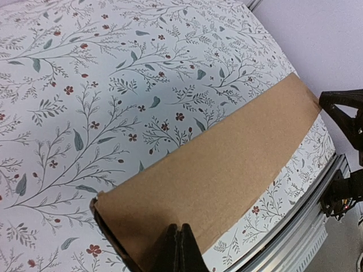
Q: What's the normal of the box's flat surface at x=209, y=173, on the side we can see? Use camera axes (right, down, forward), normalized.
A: x=0.28, y=-0.36, z=-0.89
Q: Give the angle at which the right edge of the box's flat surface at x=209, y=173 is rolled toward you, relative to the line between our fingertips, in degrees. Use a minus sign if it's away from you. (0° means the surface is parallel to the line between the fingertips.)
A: -15
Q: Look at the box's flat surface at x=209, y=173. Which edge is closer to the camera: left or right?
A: The left edge
